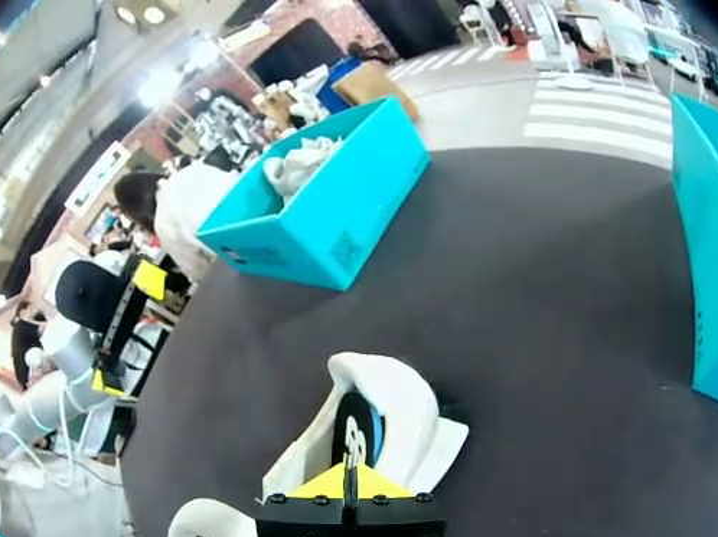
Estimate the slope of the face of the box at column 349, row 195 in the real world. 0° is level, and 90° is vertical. 90 degrees
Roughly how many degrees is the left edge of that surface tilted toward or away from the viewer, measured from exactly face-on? toward by 43 degrees
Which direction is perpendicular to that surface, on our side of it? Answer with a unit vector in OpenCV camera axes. (0.70, 0.08, -0.71)
